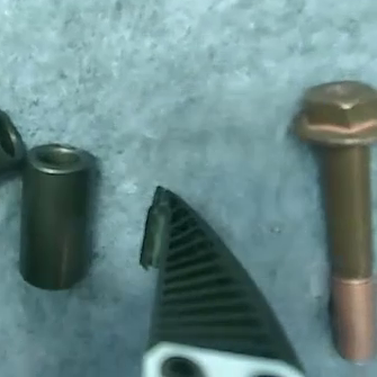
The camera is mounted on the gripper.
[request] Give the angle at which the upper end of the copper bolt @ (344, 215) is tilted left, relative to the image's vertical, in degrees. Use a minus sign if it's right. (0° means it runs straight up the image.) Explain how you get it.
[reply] Ends: upper (334, 81); lower (352, 360)
Result: 4
